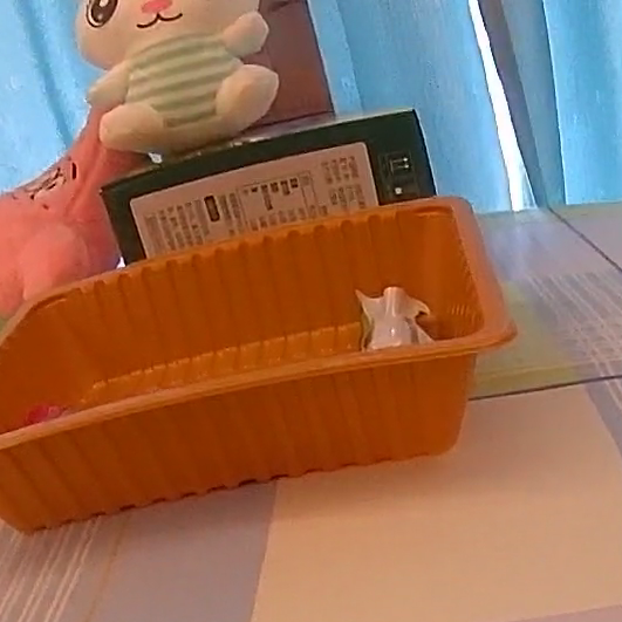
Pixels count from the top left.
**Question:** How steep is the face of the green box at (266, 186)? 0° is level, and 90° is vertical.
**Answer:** 85°.

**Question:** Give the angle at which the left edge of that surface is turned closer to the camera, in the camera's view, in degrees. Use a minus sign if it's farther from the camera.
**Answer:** -4

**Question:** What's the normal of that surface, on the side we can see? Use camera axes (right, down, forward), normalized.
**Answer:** x=-0.03, y=0.23, z=-0.97

